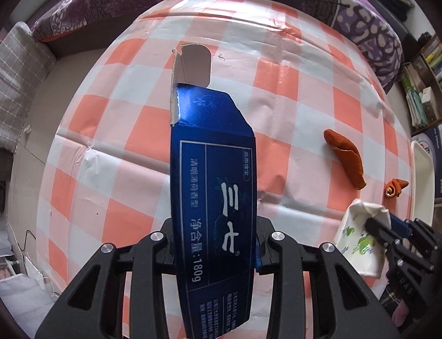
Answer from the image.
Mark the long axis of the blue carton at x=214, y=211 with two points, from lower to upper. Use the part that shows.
x=220, y=338 and x=210, y=81

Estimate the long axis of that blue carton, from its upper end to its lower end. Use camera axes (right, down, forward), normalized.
(0.04, 1.00, -0.04)

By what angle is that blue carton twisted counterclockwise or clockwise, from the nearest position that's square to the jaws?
3° counterclockwise

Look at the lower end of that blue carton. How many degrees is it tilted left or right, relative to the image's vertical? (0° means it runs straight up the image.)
2° right

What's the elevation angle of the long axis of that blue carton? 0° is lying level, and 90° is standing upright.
6°

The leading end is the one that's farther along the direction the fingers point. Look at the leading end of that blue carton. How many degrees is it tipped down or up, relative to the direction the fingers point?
70° up

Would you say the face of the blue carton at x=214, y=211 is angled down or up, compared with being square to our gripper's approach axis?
up

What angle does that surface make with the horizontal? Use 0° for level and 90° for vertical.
30°

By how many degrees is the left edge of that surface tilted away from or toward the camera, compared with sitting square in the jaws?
30° toward

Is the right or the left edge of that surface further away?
right

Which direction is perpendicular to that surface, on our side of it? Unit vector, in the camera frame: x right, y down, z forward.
(0.52, -0.04, -0.85)

